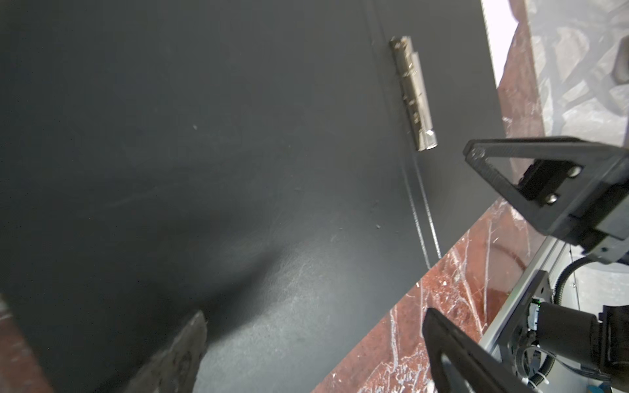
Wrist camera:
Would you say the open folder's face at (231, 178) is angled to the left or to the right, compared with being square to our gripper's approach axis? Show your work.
Normal (right, down, forward): [0.53, -0.05, -0.85]
Fingers: [-0.02, -0.45, 0.89]
Result: to the right

